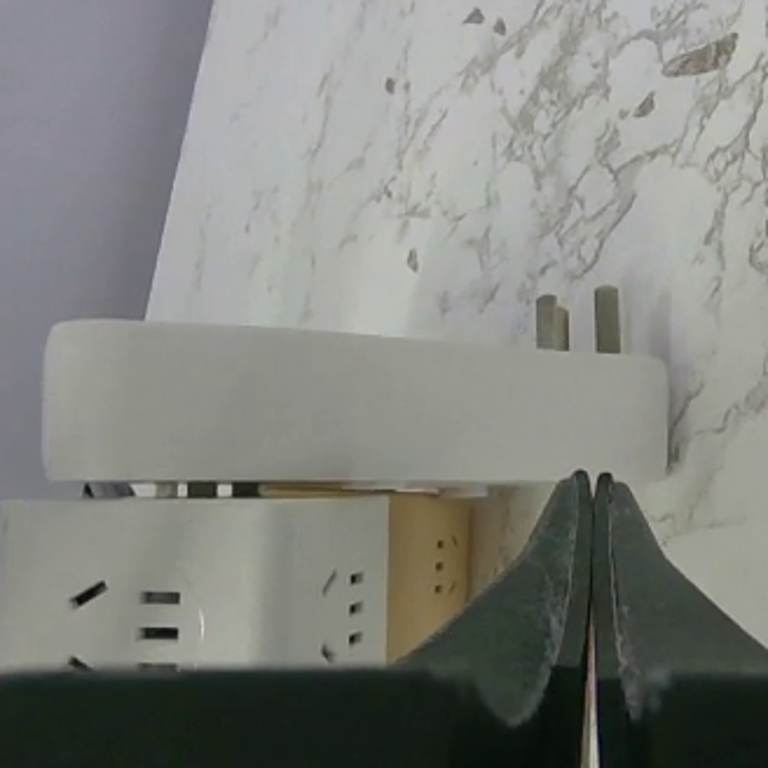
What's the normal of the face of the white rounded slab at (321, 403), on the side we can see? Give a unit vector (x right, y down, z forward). (0.25, -0.05, -0.97)
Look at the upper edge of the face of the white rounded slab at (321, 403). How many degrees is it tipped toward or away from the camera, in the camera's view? Away by 2 degrees.
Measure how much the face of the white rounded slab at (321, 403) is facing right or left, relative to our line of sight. Right by 11 degrees.
